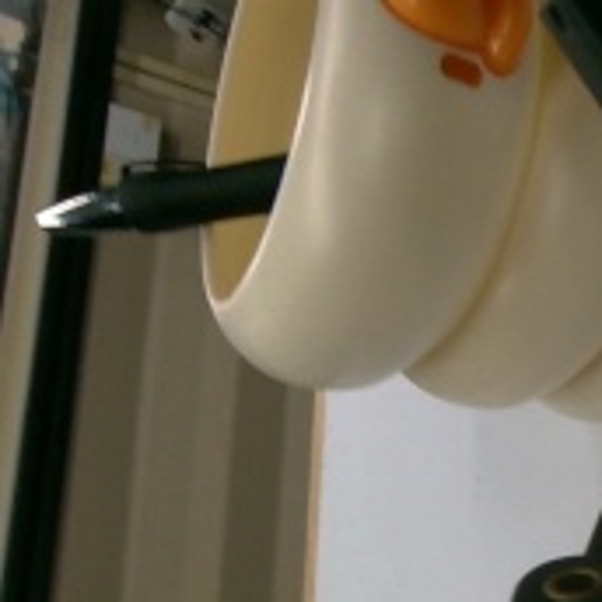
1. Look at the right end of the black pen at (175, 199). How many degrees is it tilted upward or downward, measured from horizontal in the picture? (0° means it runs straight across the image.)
10° upward
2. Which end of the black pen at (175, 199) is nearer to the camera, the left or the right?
the right end
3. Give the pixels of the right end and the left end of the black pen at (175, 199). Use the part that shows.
(292, 178) and (38, 222)
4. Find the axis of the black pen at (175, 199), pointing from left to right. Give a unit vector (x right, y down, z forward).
x=0.88, y=-0.21, z=-0.43
